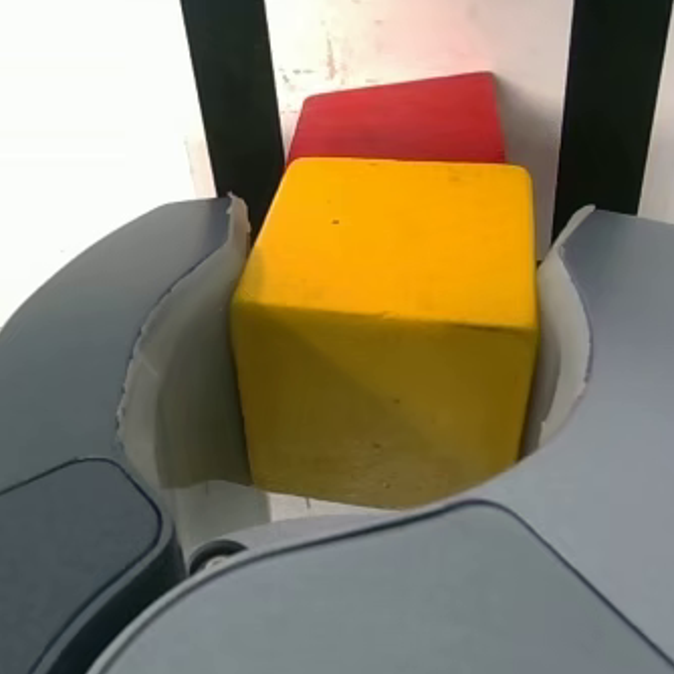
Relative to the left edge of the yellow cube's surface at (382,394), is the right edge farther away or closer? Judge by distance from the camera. closer
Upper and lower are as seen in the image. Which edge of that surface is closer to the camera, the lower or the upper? upper
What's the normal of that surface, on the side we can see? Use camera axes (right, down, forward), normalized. (-0.18, 0.56, -0.81)
